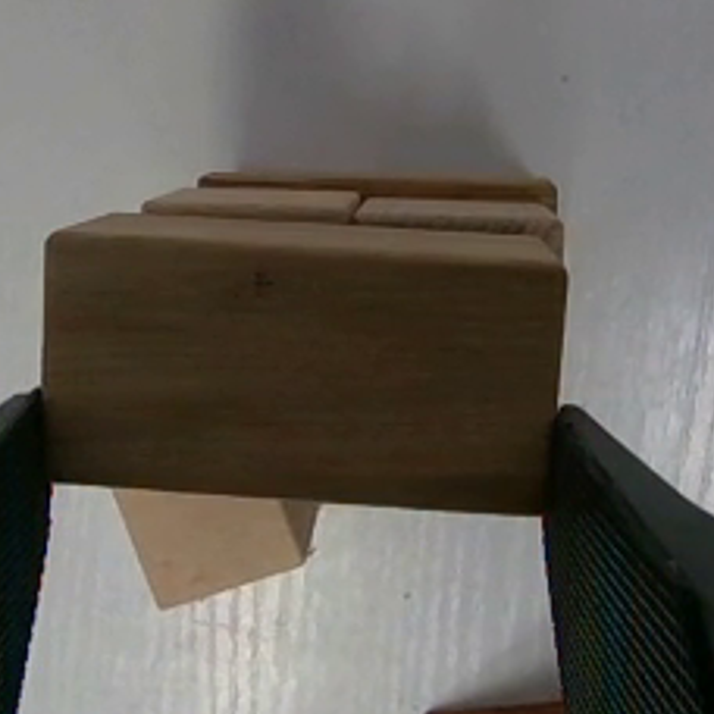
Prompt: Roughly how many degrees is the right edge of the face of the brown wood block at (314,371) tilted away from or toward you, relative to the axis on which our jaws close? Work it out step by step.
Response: Normal (right, down, forward): x=-0.04, y=0.15, z=-0.99
Line between the fingertips: x=1.00, y=0.01, z=0.00
Result: 2 degrees toward

